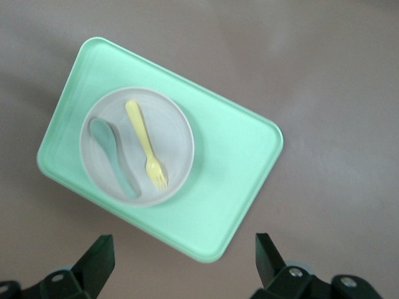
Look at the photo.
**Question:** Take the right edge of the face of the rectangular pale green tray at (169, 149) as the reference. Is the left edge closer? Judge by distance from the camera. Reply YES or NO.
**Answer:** NO

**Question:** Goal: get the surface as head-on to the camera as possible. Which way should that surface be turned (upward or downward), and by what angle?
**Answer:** turn it up by 5 degrees

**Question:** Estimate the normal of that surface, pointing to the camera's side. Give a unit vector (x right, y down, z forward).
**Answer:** (-0.12, 0.08, -0.99)

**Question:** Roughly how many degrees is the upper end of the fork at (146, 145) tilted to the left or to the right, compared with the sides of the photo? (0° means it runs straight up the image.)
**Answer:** left by 20 degrees

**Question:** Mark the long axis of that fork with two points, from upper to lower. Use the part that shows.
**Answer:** (130, 100) and (161, 189)

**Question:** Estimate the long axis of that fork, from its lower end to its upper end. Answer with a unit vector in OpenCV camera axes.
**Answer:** (-0.32, -0.94, -0.06)

